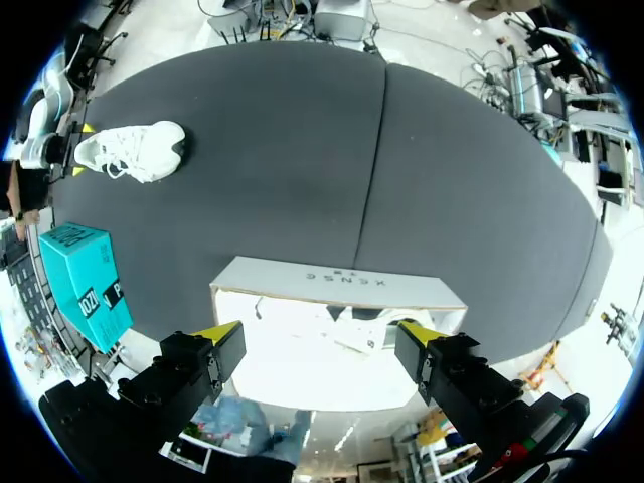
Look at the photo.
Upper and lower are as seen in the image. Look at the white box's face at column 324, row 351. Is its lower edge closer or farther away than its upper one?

Farther away.

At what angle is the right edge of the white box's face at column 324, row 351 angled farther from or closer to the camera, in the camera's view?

Farther from the camera by 1°.

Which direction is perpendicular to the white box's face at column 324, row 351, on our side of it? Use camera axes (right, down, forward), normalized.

x=0.00, y=0.29, z=-0.96

